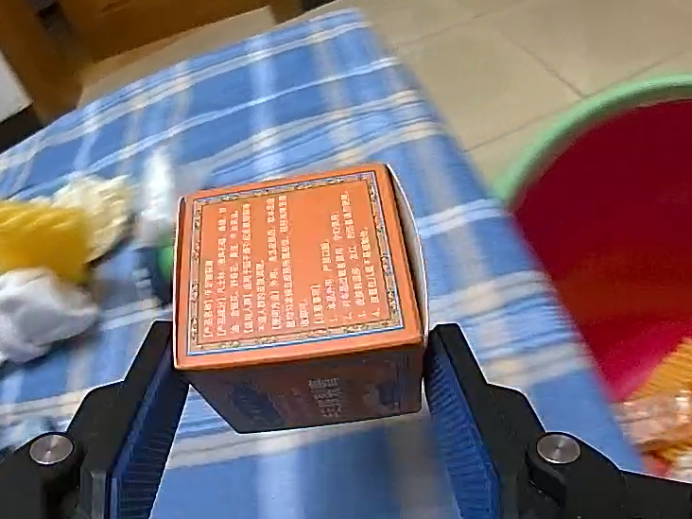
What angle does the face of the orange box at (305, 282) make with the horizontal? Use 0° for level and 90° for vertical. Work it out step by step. Normal (right, down, forward): (-0.09, -0.51, -0.85)
Up: (-0.29, -0.64, -0.71)
Result: 16 deg
